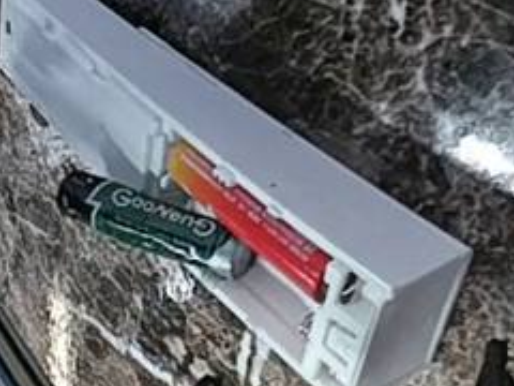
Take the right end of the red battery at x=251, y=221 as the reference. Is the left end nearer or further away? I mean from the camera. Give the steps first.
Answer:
Ends: left x=170, y=155; right x=333, y=285
Axis, right to left (right, down, forward): [-0.64, -0.49, 0.60]
Result: further away
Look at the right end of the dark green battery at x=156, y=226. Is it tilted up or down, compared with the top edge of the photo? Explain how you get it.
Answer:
Ends: right x=252, y=264; left x=60, y=185
Result: down
